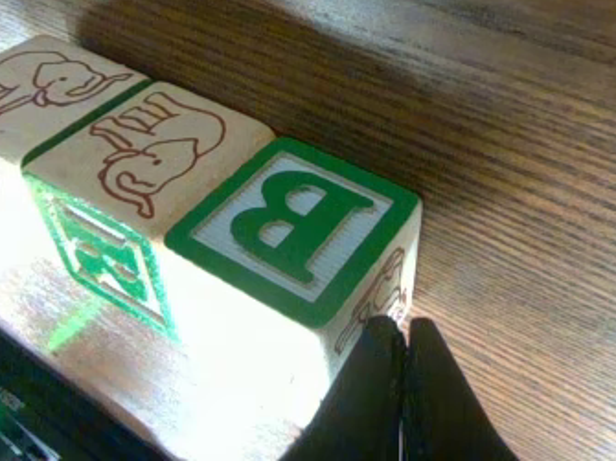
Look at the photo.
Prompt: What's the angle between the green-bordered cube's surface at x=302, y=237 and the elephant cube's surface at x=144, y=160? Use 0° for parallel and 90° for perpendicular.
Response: 2 degrees

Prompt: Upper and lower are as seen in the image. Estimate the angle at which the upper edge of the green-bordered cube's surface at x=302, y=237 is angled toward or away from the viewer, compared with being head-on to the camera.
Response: Away by 37 degrees

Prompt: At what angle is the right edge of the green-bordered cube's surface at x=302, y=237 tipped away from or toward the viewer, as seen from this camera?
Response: Toward by 3 degrees

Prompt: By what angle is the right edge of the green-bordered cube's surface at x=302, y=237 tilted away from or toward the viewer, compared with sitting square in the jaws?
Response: Away by 4 degrees

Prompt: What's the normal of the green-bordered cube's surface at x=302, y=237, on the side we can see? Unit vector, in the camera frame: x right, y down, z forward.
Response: (-0.03, -0.62, -0.79)

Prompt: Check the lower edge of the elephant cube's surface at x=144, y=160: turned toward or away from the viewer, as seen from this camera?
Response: Toward

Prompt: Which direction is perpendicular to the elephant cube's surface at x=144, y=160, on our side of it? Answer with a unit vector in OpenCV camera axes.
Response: (-0.06, -0.64, -0.77)

